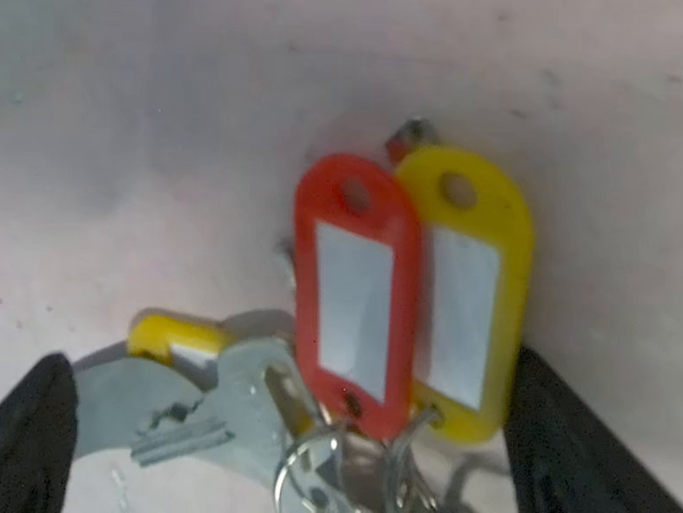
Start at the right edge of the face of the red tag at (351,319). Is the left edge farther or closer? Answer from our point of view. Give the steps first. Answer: Normal (right, down, forward): x=-0.46, y=0.52, z=-0.72
Result: farther
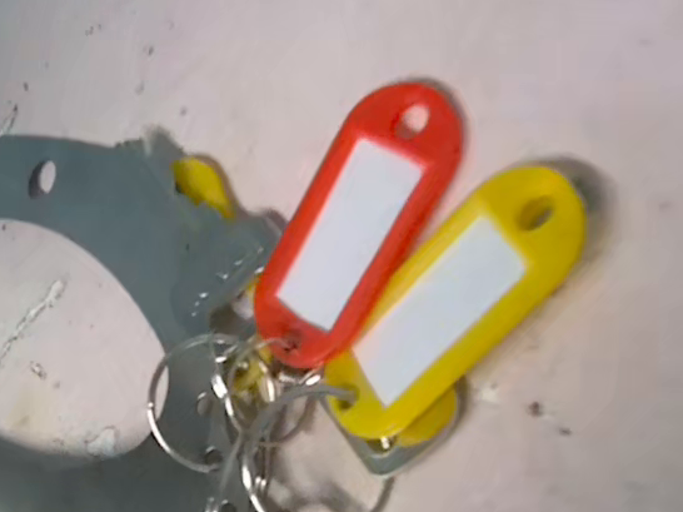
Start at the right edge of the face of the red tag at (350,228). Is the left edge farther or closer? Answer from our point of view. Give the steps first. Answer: Normal (right, down, forward): x=-0.38, y=-0.29, z=-0.88
Result: farther
